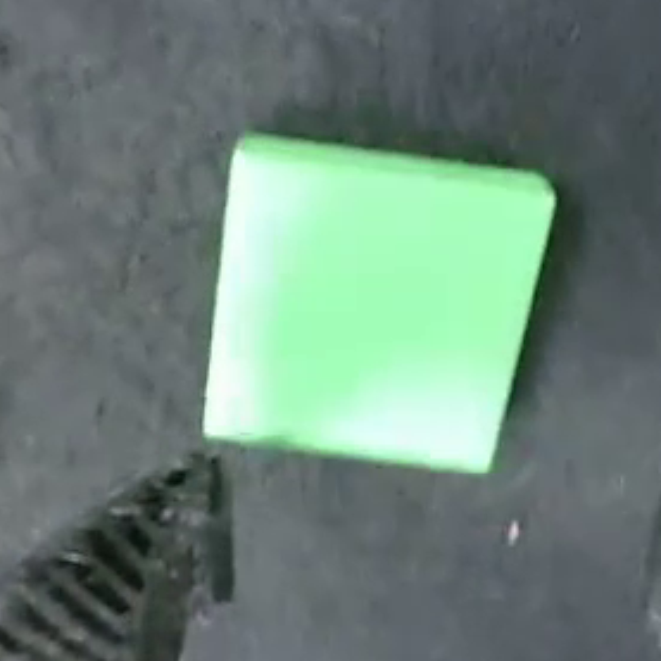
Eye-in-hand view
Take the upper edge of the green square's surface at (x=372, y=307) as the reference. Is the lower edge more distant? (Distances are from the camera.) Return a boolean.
True
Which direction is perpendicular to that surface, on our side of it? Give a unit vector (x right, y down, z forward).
x=-0.03, y=0.41, z=-0.91
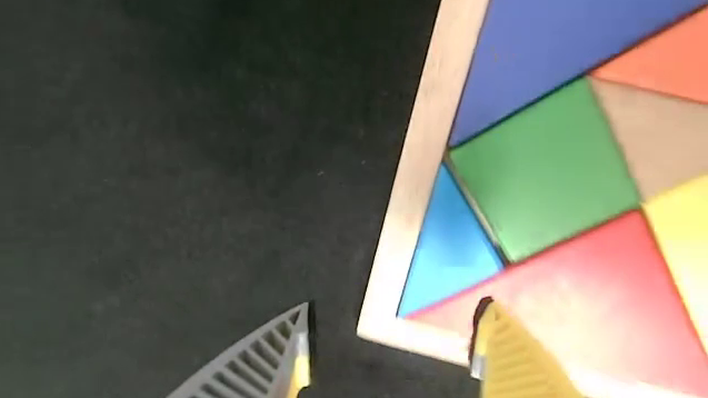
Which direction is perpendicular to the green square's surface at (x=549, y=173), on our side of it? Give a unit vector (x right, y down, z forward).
x=-0.17, y=0.33, z=-0.93
